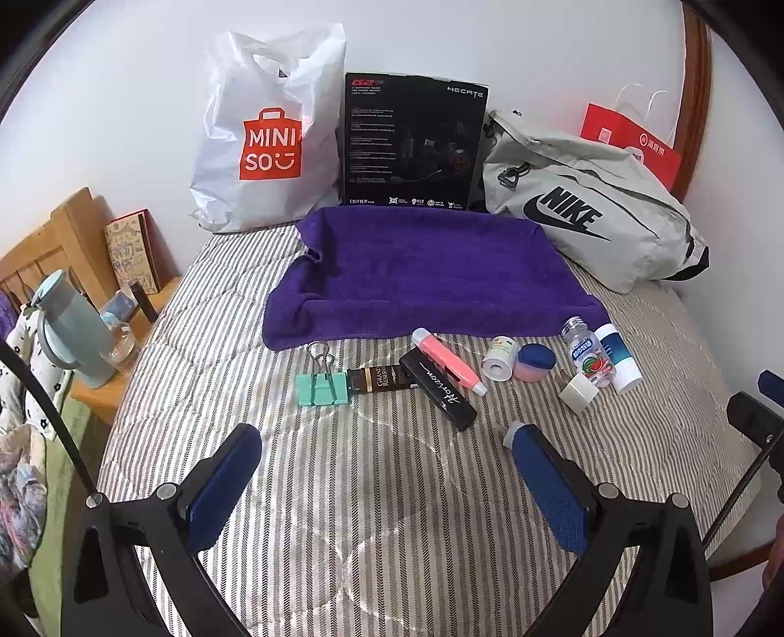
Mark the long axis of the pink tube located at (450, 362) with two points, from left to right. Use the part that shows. (414, 331) and (486, 393)
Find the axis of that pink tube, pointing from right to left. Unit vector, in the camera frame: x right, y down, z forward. [-0.66, -0.57, 0.49]
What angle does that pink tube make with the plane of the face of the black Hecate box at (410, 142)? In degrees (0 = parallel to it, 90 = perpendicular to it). 51°.
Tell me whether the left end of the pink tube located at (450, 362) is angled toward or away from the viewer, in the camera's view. Away from the viewer.
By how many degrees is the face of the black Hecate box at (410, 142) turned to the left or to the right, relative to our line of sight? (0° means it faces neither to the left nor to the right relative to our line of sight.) To the right by 6°.
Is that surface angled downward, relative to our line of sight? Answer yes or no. Yes.
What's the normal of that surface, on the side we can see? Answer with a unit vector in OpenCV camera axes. [0.05, 0.71, -0.70]
